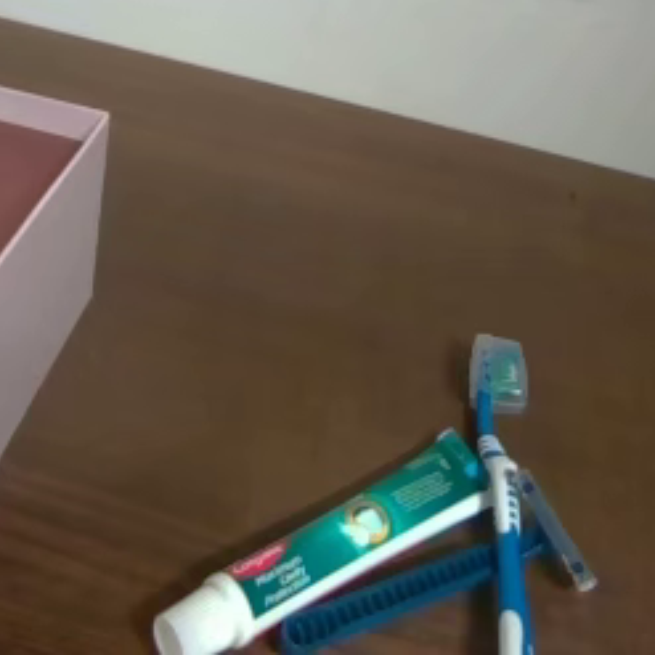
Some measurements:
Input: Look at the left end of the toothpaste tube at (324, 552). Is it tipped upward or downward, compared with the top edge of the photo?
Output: downward
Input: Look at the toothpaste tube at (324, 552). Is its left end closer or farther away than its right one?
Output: closer
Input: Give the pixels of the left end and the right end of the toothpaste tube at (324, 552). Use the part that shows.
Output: (155, 641) and (483, 468)
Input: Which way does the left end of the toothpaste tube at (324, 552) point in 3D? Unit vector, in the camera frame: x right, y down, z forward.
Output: x=-0.72, y=0.22, z=-0.66
